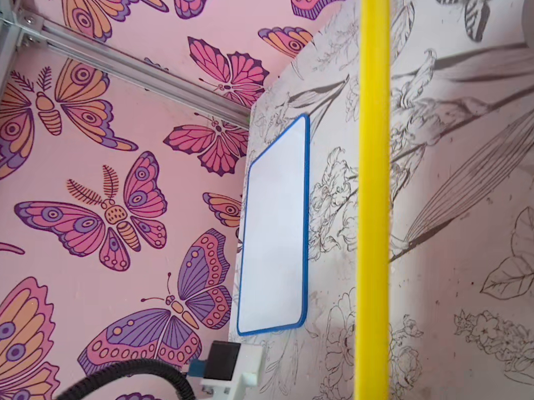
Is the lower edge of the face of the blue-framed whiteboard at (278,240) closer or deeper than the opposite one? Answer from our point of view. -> Closer.
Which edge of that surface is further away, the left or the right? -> The left edge.
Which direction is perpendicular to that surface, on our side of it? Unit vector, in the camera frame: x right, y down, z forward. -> x=-0.89, y=-0.22, z=-0.40
